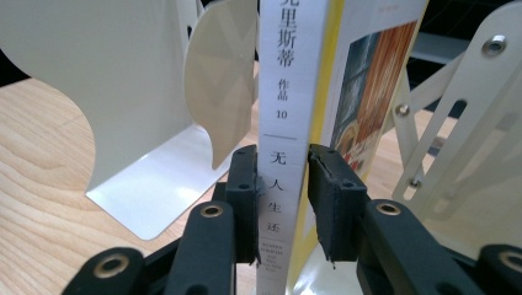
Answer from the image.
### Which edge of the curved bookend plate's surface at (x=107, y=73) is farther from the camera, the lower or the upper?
lower

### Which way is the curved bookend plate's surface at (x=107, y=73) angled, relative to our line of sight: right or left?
right

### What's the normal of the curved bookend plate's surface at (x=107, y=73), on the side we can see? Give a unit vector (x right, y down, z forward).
[0.84, 0.38, -0.40]

